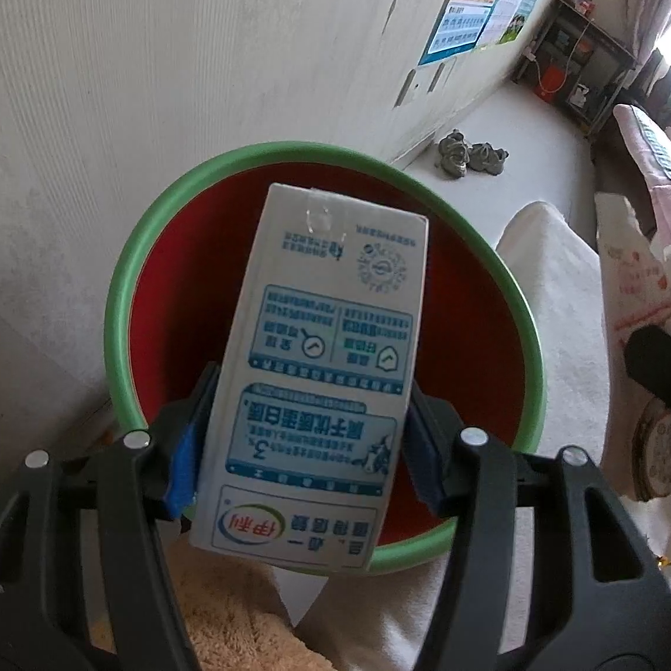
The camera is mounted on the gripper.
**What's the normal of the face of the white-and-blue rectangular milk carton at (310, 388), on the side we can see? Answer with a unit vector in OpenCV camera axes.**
(0.15, -0.12, -0.98)

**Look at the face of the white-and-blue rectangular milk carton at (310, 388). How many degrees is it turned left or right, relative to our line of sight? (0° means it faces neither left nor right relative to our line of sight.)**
right by 5°

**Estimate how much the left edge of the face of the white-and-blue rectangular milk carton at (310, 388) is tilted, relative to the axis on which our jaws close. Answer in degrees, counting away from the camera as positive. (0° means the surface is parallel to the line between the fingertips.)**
-4

